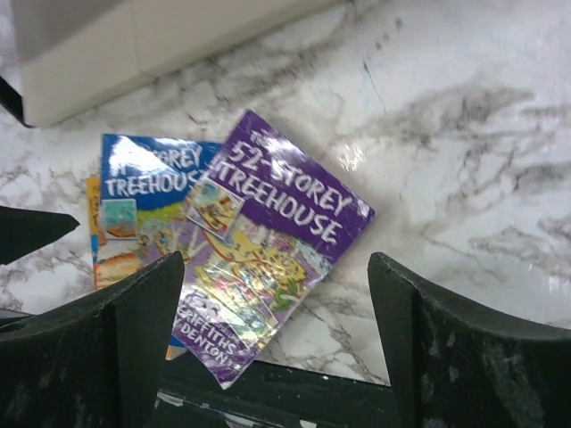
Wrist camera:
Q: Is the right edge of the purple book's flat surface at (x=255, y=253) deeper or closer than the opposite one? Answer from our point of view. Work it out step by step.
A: Normal (right, down, forward): (-0.30, 0.06, -0.95)
Result: closer
